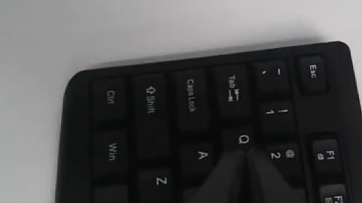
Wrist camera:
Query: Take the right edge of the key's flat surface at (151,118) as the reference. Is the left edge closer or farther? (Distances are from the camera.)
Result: Farther
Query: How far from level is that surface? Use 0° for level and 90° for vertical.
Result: 3°
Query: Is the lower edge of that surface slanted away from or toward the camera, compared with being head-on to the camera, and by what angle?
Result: Toward the camera by 10°
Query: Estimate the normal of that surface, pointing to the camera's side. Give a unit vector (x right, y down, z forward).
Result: [-0.21, -0.22, -0.95]
